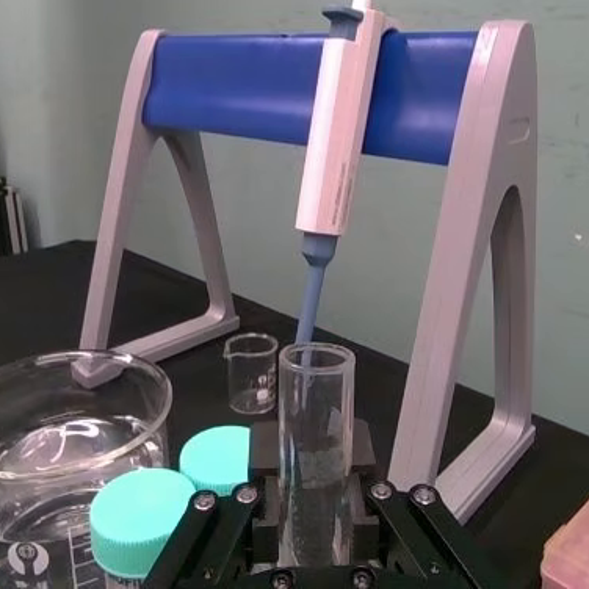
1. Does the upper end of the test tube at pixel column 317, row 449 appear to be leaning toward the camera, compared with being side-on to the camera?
yes
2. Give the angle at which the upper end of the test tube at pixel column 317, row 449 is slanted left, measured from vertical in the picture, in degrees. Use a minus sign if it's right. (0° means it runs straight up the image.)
0
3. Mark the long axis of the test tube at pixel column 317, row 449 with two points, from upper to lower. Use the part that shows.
column 317, row 343 and column 316, row 567
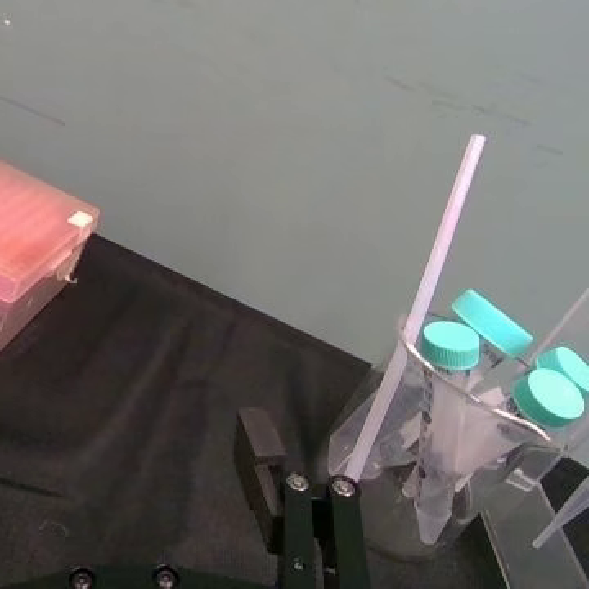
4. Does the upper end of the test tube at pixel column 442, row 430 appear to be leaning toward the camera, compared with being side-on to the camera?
yes
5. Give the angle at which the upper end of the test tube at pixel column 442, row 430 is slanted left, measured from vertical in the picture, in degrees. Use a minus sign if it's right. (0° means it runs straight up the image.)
-7
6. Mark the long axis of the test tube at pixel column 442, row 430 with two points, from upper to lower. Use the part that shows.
column 456, row 322 and column 427, row 544
